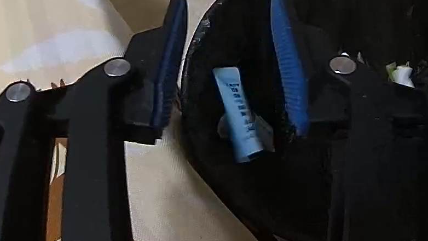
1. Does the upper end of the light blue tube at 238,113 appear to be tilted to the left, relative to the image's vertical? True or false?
True
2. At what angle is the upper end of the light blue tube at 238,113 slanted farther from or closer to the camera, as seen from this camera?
7 degrees farther from the camera
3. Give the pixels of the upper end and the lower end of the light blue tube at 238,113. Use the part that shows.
225,66 and 252,160
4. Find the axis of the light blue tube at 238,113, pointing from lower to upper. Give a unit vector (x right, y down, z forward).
(-0.23, -0.97, 0.11)
